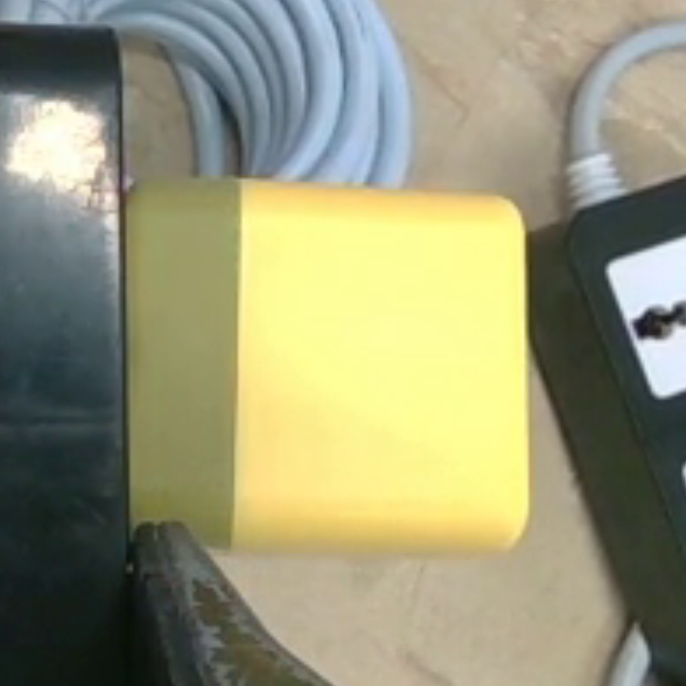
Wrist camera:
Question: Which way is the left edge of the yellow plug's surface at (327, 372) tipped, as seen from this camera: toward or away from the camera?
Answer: toward

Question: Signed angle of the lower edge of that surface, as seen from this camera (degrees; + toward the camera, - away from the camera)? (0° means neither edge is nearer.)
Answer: 9

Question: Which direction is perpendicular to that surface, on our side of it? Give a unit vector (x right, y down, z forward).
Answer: (0.21, -0.17, -0.96)

